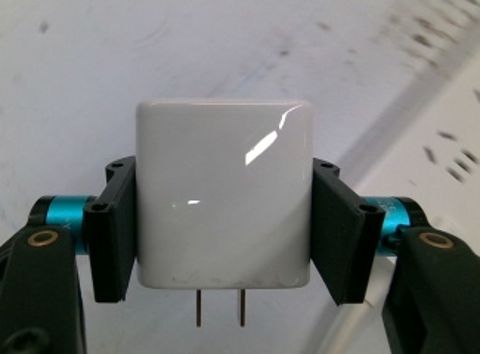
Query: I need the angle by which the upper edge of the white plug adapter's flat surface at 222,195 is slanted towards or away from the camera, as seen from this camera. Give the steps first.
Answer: Normal (right, down, forward): [0.18, 0.06, -0.98]
Result: towards by 7 degrees
